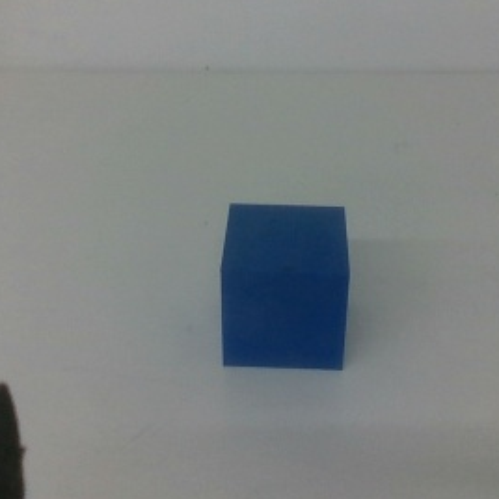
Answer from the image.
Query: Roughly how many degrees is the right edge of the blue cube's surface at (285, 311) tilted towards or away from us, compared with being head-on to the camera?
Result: 3° towards us
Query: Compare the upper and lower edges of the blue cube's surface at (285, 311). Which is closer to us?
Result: The upper edge
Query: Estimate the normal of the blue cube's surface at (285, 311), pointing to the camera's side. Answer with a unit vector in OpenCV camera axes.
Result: [-0.08, 0.62, -0.78]
